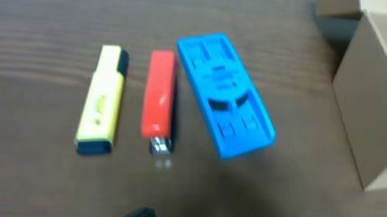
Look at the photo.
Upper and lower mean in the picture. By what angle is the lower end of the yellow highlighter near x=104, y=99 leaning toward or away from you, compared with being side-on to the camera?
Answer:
toward me by 38°
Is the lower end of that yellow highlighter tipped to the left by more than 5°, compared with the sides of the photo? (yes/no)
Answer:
yes
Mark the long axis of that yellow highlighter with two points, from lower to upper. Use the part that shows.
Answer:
x=90, y=155 and x=117, y=45
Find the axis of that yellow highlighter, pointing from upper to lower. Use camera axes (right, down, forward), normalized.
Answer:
[-0.02, 0.79, -0.61]
